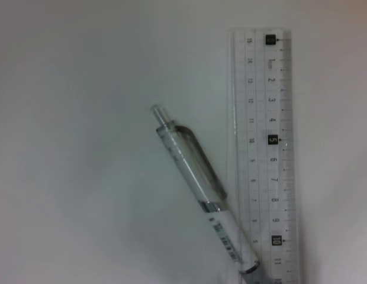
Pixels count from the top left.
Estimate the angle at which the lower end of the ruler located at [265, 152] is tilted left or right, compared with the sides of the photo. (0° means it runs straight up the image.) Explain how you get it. Ends: lower [273, 283]; upper [258, 26]
Result: 3 deg right
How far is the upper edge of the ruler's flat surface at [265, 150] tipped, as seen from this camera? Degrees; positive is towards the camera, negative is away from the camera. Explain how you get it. Normal (right, down, forward): (-0.11, 0.00, -0.99)
Result: 2
